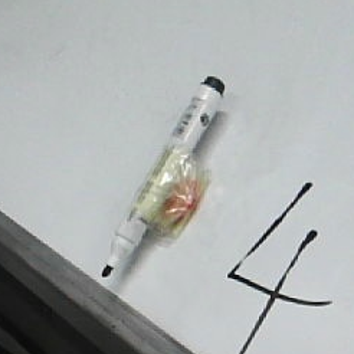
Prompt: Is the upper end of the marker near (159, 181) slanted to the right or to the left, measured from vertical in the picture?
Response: right

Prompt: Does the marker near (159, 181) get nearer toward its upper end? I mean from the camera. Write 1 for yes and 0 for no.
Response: 0

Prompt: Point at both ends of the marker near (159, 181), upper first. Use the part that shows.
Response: (217, 78) and (105, 277)

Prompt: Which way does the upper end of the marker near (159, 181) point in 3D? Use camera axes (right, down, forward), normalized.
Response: (0.49, -0.85, 0.18)

